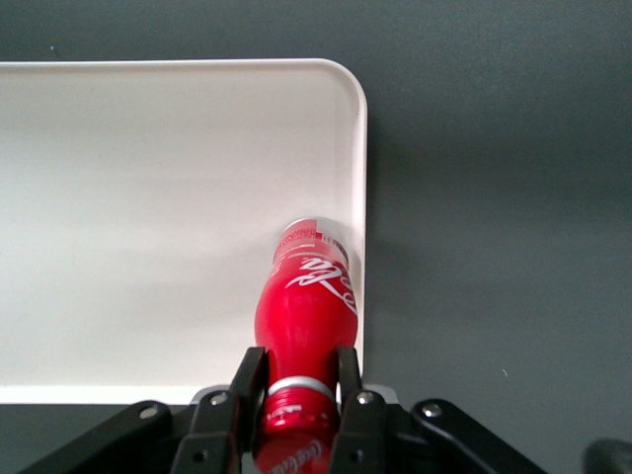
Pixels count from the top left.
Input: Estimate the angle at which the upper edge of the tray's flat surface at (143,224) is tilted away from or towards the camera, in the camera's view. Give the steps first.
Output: Normal (right, down, forward): [0.00, 0.21, -0.98]
Result: towards the camera by 11 degrees
